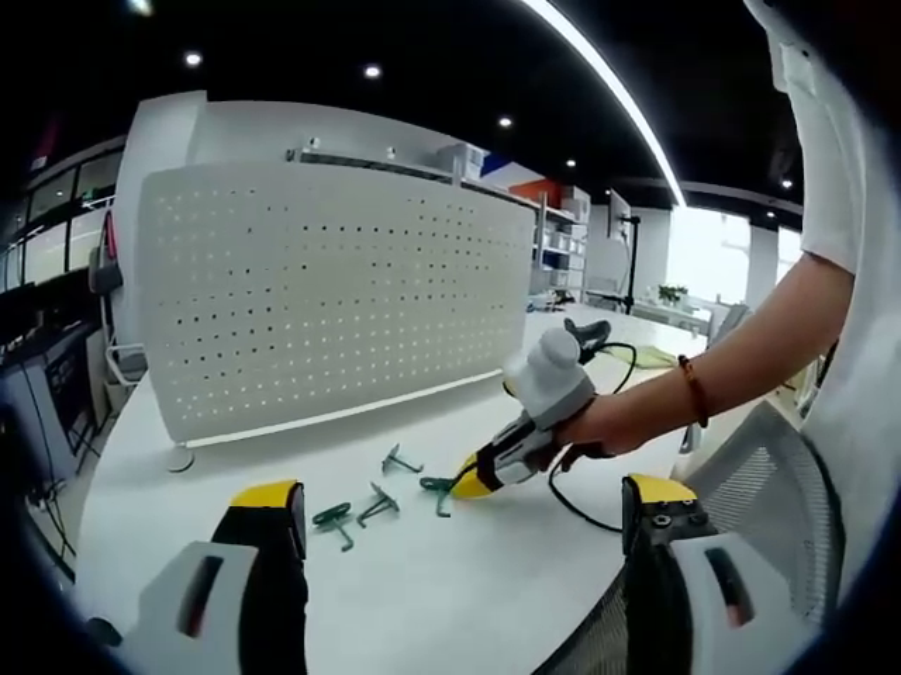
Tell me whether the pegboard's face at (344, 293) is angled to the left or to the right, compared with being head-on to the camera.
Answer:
Right.
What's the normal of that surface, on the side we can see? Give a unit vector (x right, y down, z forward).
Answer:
x=0.62, y=0.25, z=-0.74
